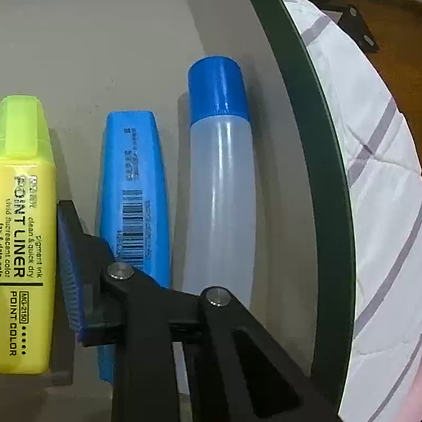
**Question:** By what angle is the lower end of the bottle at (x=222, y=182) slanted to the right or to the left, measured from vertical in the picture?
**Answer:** 1 degree right.

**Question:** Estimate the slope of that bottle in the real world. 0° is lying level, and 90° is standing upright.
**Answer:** 5 degrees.

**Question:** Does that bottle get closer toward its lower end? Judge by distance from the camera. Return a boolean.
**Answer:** True

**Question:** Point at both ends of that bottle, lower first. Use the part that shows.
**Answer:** (x=215, y=307) and (x=210, y=56)

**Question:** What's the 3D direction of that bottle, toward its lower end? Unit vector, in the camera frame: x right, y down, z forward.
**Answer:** (0.01, 0.99, -0.12)

